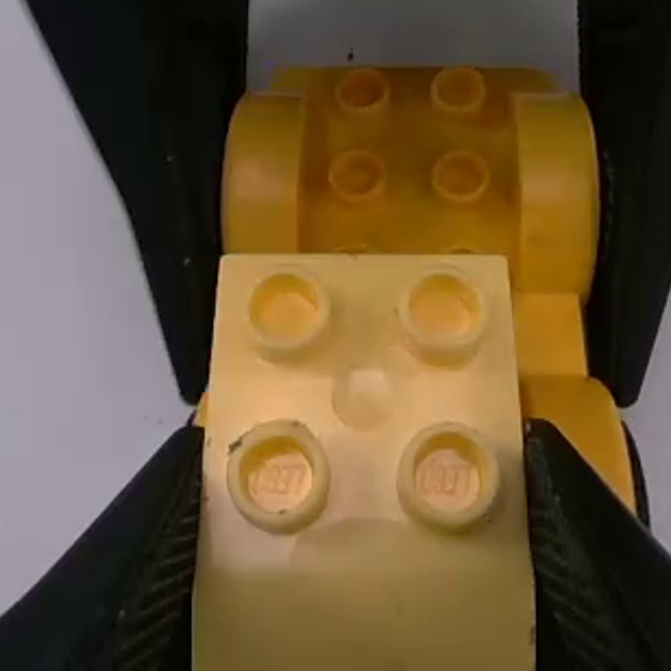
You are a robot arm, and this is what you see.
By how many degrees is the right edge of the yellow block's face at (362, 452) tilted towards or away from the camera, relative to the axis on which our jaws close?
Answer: 0 deg
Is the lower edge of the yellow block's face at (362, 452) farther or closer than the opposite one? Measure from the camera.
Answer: closer
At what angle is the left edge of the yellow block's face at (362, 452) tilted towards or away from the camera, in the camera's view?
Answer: 0 deg
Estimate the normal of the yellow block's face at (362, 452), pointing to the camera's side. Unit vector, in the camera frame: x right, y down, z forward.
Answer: (-0.04, -0.29, -0.96)
